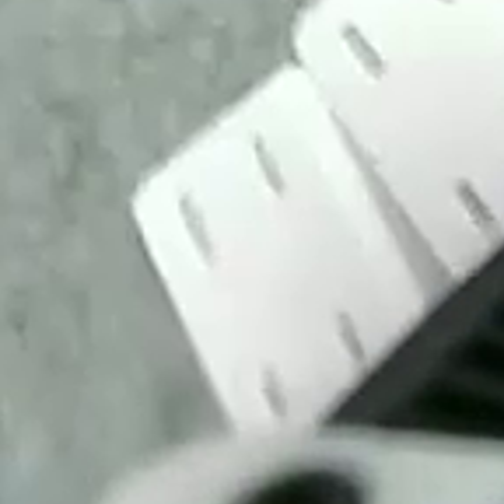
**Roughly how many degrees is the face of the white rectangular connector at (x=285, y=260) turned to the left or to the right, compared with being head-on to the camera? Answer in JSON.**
{"direction": "left", "degrees": 42}

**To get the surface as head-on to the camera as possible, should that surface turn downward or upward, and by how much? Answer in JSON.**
{"turn": "up", "degrees": 14}

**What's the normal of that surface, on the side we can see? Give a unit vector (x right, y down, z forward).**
(-0.67, 0.18, -0.72)

